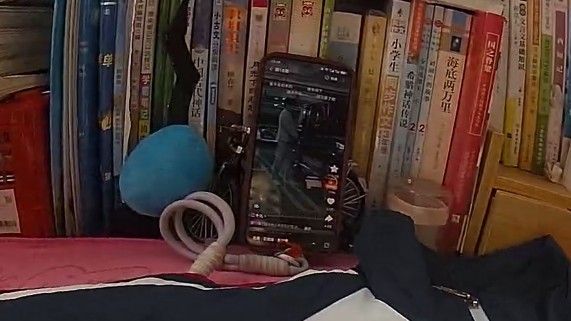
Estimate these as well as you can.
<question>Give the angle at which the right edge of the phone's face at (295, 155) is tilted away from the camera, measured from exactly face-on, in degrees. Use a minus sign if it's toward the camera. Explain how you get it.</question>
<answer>Normal (right, down, forward): (0.15, -0.16, -0.98)
Result: 10</answer>
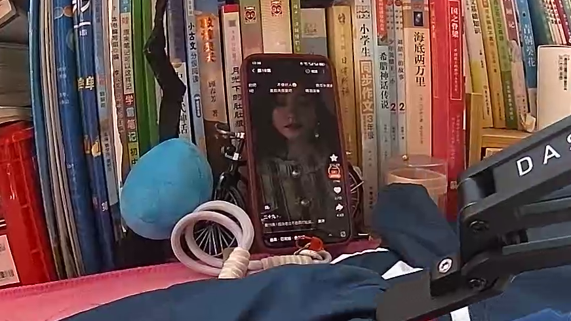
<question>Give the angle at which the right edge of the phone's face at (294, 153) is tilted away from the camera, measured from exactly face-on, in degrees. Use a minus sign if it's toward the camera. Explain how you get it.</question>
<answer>Normal (right, down, forward): (0.23, -0.26, -0.94)
Result: 15</answer>
